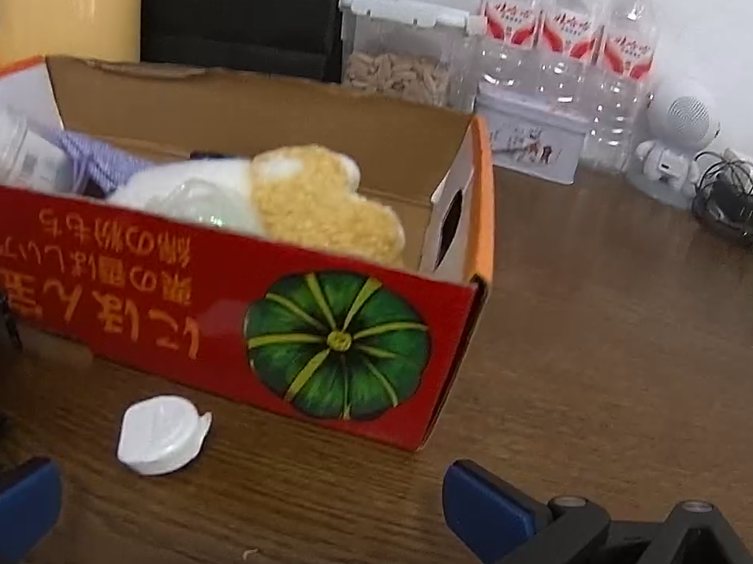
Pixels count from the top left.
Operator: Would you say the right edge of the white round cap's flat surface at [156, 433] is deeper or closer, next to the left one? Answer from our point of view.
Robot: Closer.
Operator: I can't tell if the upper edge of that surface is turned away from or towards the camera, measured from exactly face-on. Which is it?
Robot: Away.
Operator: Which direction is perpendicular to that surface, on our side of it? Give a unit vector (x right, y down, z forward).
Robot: x=-0.08, y=-0.76, z=-0.64
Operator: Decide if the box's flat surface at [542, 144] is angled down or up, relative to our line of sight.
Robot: Down.
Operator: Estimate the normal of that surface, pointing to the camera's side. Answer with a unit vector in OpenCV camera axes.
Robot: x=-0.05, y=0.46, z=-0.89
